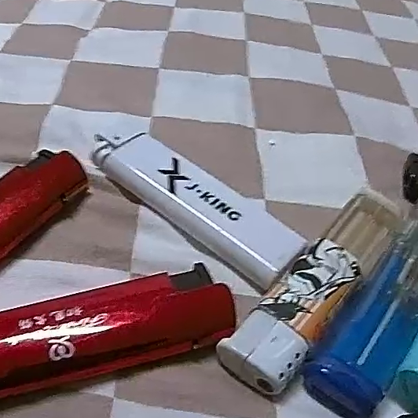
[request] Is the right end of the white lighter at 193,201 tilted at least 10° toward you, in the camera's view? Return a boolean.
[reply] true
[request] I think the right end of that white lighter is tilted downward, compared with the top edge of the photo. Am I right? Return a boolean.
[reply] true
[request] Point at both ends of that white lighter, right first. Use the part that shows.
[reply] 287,270 and 97,134
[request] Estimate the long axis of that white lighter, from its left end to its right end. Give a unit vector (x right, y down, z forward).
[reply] [0.75, 0.55, -0.36]
